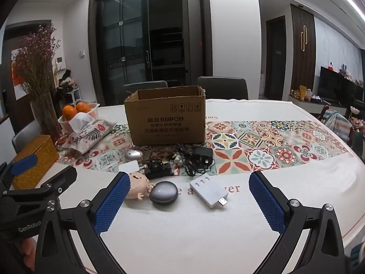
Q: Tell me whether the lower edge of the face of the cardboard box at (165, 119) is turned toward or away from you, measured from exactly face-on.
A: Away from me
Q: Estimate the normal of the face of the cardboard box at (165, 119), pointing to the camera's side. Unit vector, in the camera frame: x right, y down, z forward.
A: x=0.00, y=0.53, z=-0.85
